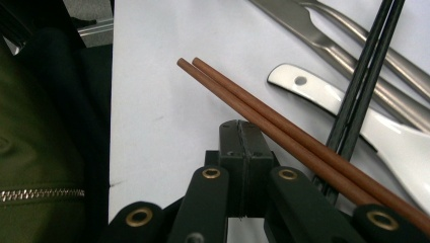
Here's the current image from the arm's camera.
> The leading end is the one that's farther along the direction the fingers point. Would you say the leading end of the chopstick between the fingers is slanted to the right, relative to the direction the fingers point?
no
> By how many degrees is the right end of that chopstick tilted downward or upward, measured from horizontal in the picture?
36 degrees downward
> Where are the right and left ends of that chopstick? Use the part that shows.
column 426, row 237 and column 180, row 57
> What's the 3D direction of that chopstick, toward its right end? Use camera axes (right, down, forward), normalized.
x=0.74, y=0.59, z=-0.33
